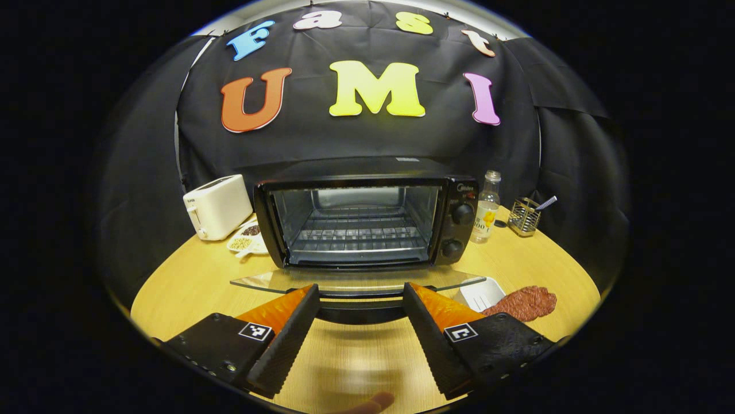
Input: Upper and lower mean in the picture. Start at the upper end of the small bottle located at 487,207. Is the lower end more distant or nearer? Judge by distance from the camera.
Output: More distant.
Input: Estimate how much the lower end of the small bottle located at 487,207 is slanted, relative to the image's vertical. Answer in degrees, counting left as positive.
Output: 12
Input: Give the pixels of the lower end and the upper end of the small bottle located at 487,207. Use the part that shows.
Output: 477,243 and 493,170
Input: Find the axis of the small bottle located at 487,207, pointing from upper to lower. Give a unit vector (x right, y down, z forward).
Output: x=-0.05, y=0.97, z=0.25
